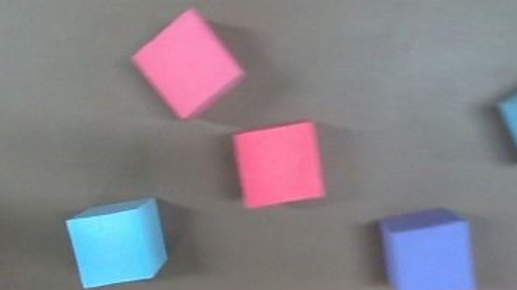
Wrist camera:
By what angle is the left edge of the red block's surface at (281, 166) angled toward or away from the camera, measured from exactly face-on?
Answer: Away by 3°.
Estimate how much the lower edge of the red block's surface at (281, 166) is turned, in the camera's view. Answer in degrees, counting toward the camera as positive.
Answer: -7
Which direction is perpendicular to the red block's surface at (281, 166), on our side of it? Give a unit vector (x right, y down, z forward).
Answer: x=-0.09, y=0.08, z=-0.99
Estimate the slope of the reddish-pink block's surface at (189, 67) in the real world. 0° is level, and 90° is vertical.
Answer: 2°.
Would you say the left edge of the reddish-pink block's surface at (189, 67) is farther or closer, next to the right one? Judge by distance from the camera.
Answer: Farther.
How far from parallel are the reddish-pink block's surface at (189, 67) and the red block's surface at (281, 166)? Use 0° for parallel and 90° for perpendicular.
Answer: 2°.
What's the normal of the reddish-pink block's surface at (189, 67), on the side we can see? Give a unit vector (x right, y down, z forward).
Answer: x=-0.09, y=0.12, z=-0.99
